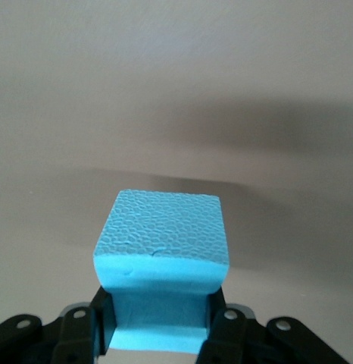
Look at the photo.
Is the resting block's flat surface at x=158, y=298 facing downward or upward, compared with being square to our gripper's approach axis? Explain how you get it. Normal (right, down, forward): [-0.05, 0.36, -0.93]
Fingers: [0.02, -0.11, 0.99]
Result: down
